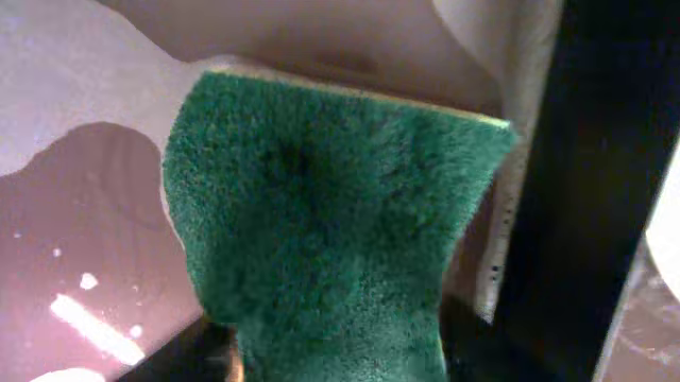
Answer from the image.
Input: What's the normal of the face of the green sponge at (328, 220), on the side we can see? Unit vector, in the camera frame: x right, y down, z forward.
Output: x=0.02, y=0.22, z=-0.97
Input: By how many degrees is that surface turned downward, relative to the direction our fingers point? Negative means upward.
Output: -13
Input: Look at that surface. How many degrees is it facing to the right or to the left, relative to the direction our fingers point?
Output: To the right by 1°
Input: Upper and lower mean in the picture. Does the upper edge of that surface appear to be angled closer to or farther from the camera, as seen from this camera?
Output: Closer to the camera
